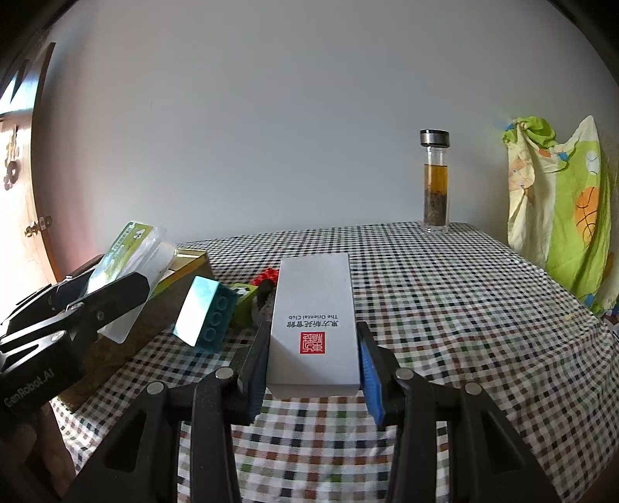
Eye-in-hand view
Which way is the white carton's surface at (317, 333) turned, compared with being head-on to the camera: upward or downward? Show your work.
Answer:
Normal (right, down, forward): (-0.12, -0.70, -0.70)
Result: upward
